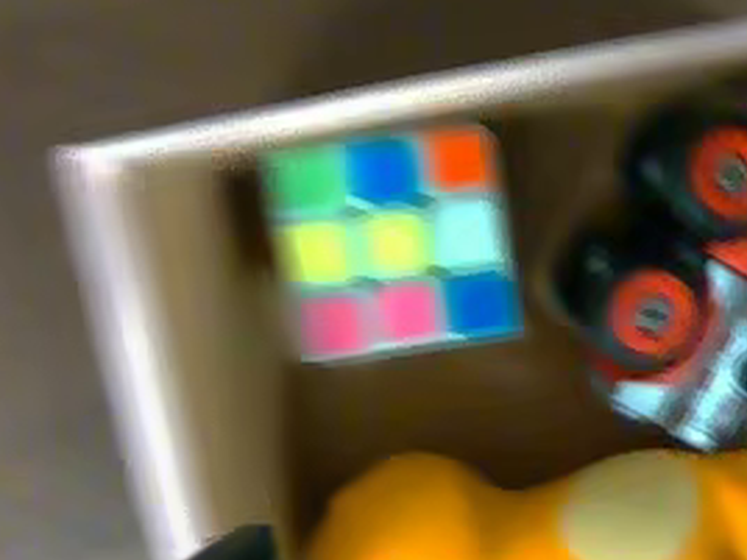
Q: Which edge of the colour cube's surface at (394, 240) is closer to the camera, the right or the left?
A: Right
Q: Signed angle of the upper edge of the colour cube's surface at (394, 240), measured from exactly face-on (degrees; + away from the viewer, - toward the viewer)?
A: -3
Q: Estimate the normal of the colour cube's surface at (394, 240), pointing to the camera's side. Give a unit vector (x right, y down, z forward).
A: (-0.18, 0.10, -0.98)
